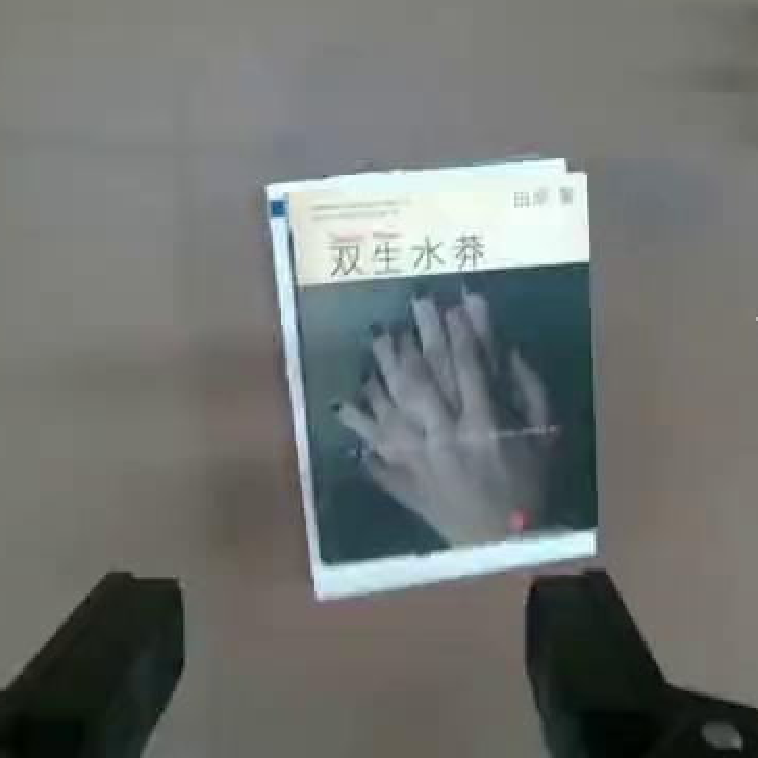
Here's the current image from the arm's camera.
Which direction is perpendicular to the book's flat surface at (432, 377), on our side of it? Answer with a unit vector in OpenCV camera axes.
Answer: x=0.08, y=0.21, z=-0.97
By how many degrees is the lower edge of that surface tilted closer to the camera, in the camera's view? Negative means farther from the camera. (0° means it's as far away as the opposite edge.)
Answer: -12
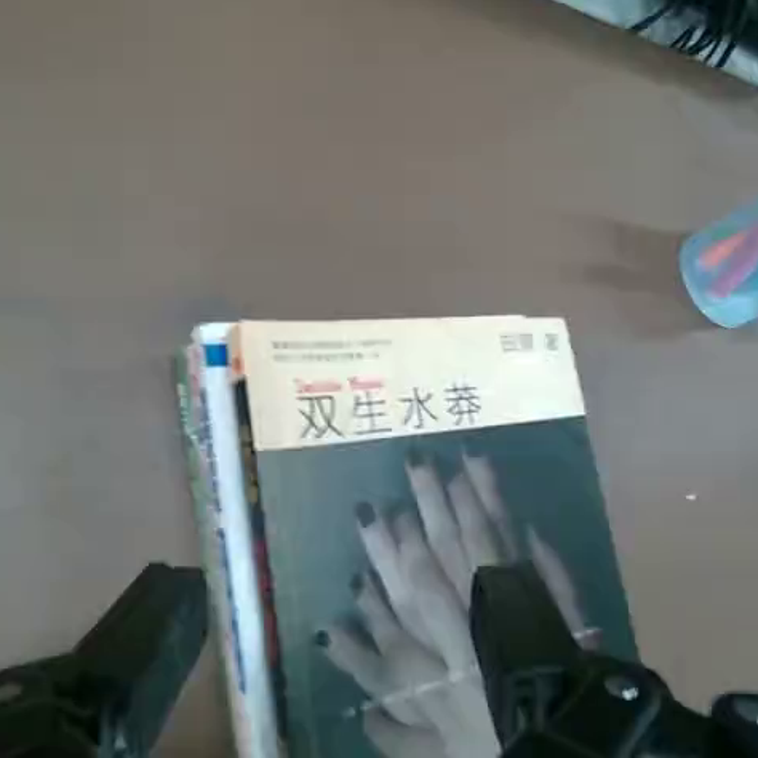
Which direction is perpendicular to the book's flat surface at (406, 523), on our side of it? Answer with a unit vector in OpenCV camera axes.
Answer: x=0.41, y=-0.28, z=-0.87
